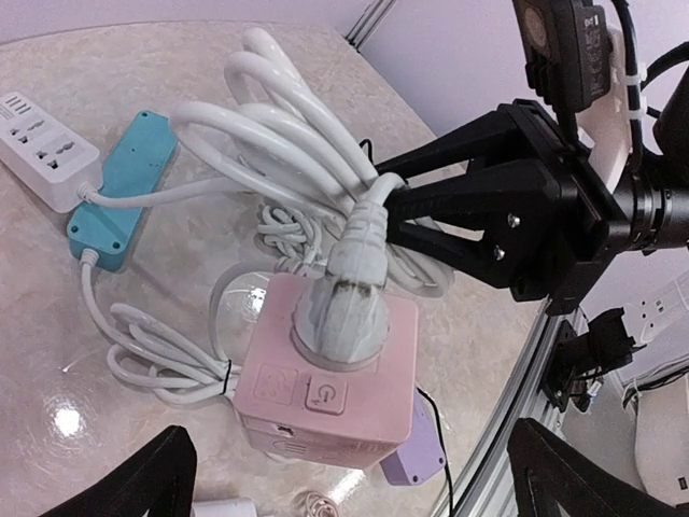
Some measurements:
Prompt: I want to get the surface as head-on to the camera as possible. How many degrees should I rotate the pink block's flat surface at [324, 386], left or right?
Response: Turn it left by 6°.

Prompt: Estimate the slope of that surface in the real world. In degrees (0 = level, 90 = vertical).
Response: 23°.

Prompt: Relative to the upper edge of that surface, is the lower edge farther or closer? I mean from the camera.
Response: Closer.

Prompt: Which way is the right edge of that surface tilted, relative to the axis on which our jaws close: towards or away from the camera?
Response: Away from the camera.

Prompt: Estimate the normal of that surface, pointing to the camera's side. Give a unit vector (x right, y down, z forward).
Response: x=0.14, y=-0.59, z=-0.80

